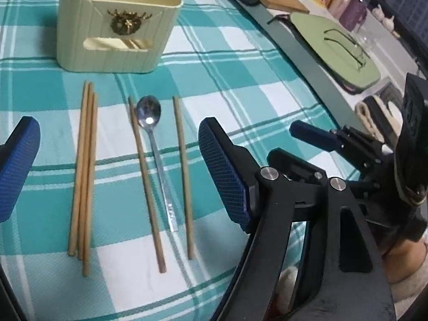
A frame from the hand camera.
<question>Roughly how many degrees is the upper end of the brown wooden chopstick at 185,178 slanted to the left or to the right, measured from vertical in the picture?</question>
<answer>left by 5 degrees</answer>
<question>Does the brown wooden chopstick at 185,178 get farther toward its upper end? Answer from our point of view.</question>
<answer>yes</answer>
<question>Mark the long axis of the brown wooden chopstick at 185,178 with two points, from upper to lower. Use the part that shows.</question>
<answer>175,96 and 191,259</answer>
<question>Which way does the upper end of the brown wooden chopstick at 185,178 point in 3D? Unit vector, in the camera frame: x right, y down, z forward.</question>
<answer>[-0.18, -0.90, 0.40]</answer>
